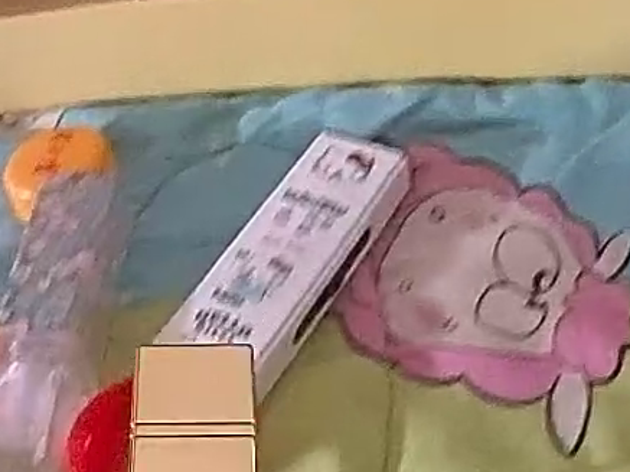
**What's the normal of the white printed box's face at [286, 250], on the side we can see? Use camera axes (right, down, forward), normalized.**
(-0.13, -0.70, -0.71)

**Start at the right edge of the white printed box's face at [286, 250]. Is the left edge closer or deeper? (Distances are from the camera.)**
Deeper.

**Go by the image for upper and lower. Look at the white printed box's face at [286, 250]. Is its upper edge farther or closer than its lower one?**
Farther.

